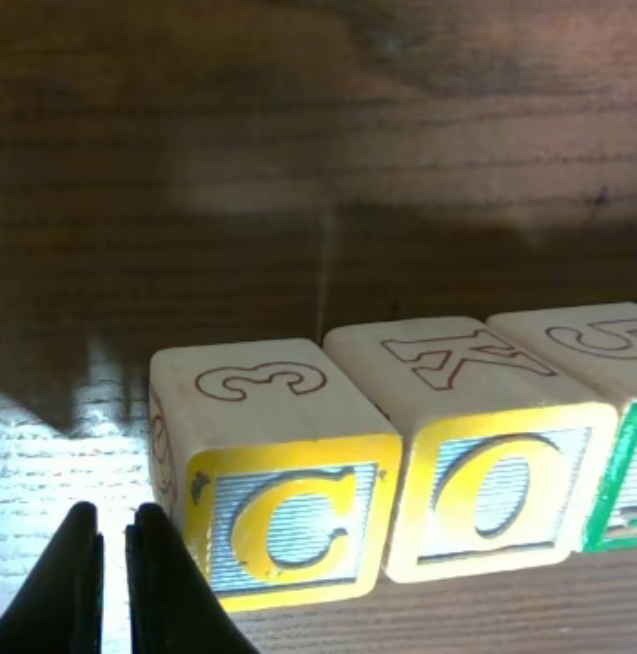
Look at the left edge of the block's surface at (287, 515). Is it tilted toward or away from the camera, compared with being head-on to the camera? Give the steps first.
Normal (right, down, forward): (0.40, 0.37, -0.84)
Result: Toward.
